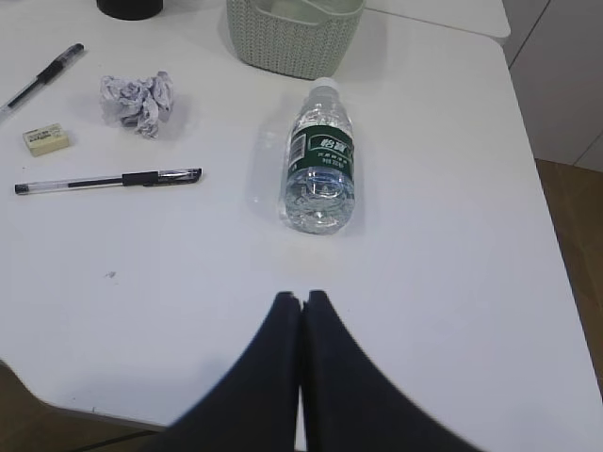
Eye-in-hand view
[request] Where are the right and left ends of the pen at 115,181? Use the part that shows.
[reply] 201,175 and 15,188
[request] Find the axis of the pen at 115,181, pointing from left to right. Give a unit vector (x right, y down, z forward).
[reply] (0.97, -0.10, 0.20)
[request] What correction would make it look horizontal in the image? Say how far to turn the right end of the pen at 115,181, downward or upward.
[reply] Turn it down by 4°.
